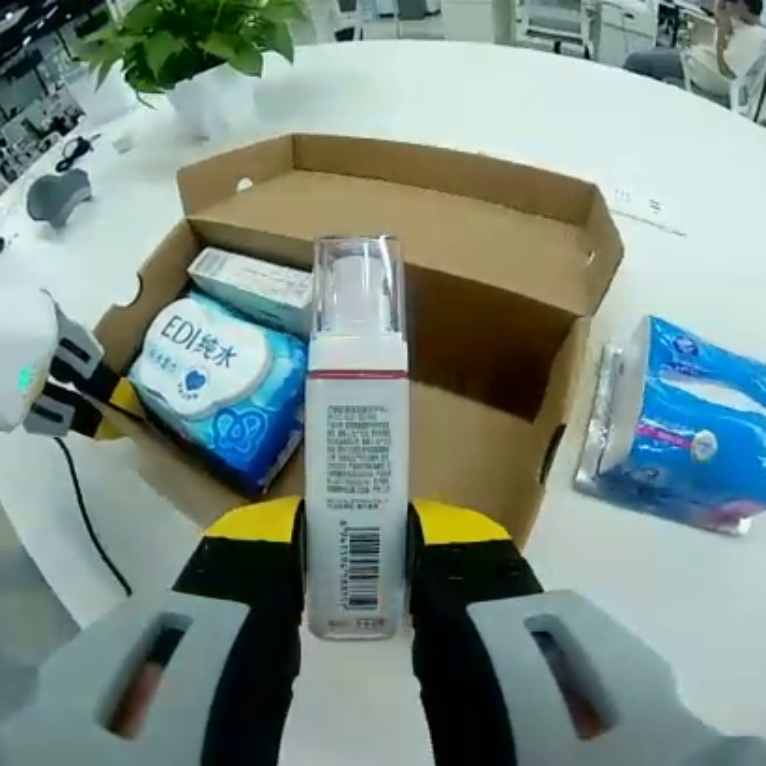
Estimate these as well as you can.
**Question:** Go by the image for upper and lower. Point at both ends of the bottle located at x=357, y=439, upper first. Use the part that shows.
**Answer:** x=359, y=236 and x=352, y=639

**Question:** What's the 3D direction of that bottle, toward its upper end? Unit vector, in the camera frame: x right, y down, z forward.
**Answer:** x=0.00, y=-1.00, z=0.07

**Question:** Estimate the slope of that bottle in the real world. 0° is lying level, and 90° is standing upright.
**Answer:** 24 deg

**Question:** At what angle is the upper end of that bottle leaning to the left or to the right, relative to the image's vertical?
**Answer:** Right by 1 deg

